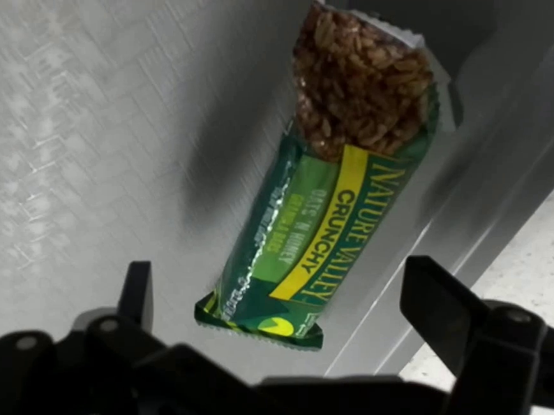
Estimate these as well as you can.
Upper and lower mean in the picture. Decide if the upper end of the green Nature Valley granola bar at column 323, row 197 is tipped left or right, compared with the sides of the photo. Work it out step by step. Ends: upper column 406, row 27; lower column 250, row 346
Result: Right
